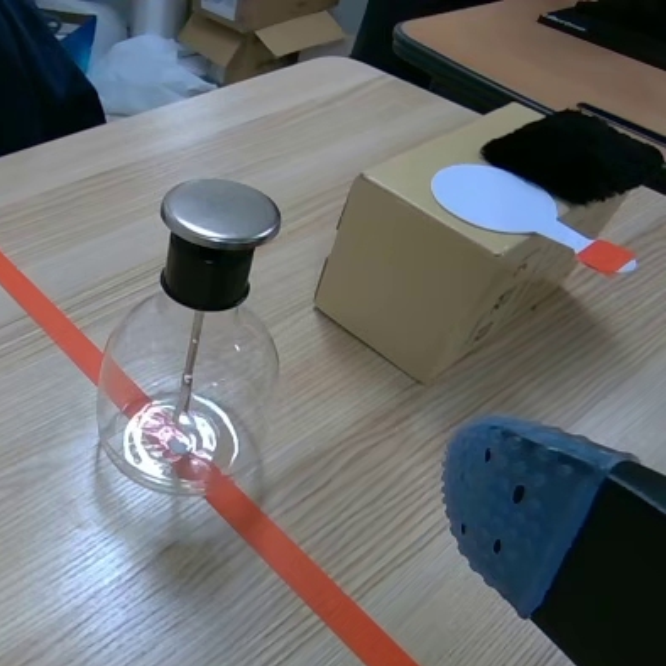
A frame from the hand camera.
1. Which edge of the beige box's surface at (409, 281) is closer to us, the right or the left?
right
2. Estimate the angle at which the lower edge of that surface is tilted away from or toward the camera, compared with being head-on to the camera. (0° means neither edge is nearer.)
24 deg away
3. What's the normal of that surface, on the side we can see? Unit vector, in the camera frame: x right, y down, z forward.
(-0.59, 0.39, -0.70)
